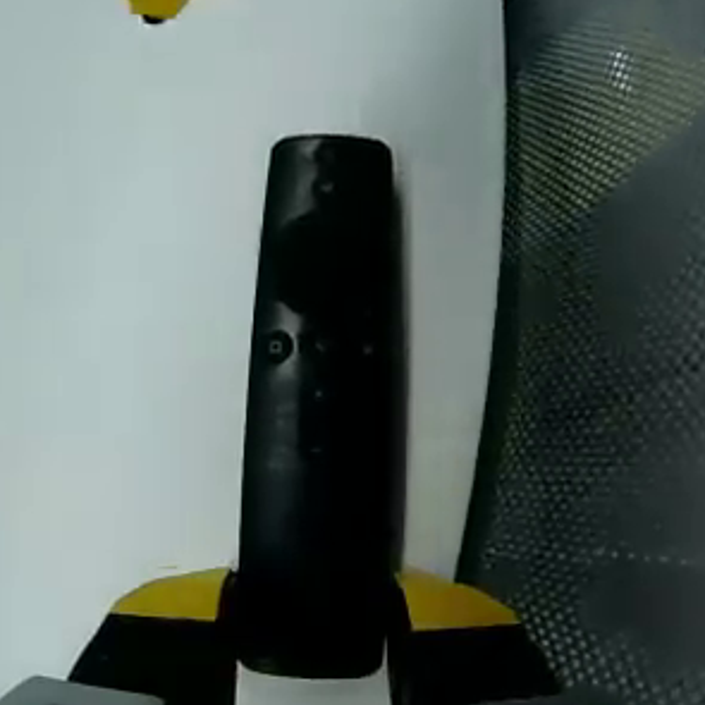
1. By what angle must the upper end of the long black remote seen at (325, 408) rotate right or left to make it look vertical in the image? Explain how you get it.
Ends: upper (334, 136); lower (313, 677)
Result: Turn it left by 2°
